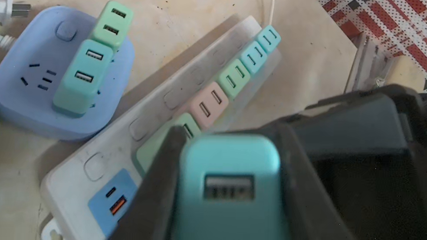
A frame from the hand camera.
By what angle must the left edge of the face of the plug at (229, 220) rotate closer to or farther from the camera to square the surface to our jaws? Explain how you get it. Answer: Normal (right, down, forward): [-0.02, -0.14, -0.99]
Line between the fingertips: [1.00, 0.00, -0.04]
Result: Turn it farther from the camera by 1 degree.
